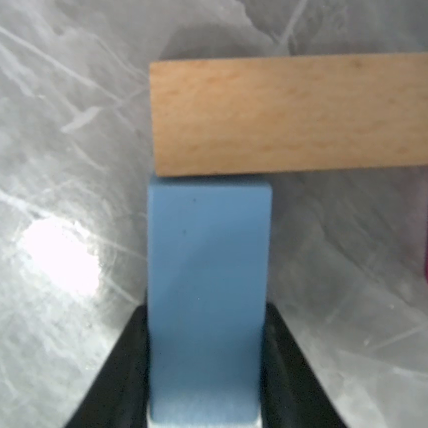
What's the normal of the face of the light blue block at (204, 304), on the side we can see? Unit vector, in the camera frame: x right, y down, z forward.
x=0.04, y=0.34, z=-0.94

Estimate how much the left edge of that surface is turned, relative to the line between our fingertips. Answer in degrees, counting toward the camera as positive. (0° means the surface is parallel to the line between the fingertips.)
2

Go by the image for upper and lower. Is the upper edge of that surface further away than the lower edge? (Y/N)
N

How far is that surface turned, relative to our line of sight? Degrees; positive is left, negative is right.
-1

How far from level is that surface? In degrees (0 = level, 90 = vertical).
3°

